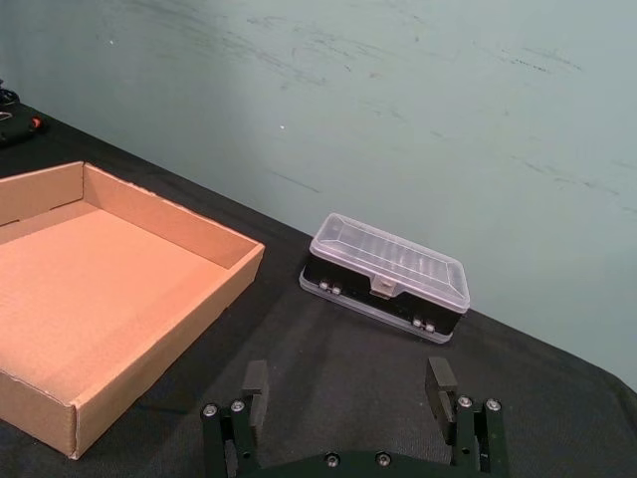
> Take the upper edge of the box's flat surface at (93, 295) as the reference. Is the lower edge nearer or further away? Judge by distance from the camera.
Nearer.
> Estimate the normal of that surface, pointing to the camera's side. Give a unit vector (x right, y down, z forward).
[0.31, -0.84, -0.44]
